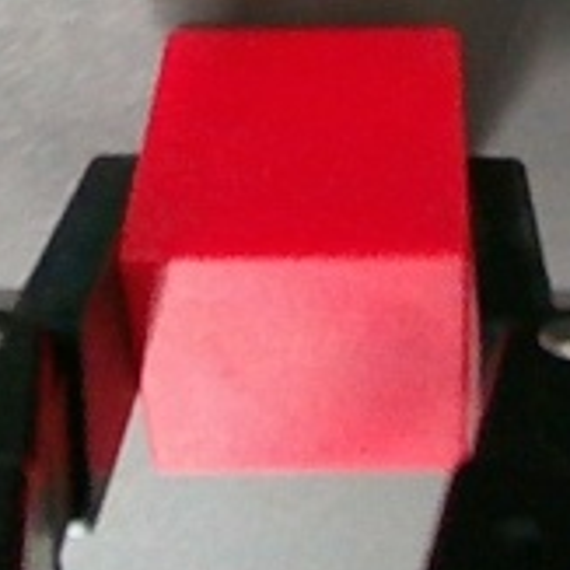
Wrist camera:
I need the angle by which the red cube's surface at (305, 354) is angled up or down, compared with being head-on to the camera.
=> Down by 47 degrees
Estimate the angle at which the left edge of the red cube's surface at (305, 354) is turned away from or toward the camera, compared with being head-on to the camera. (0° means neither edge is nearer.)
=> Away by 4 degrees
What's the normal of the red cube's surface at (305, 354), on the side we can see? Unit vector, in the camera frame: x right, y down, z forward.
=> x=-0.07, y=0.70, z=-0.71
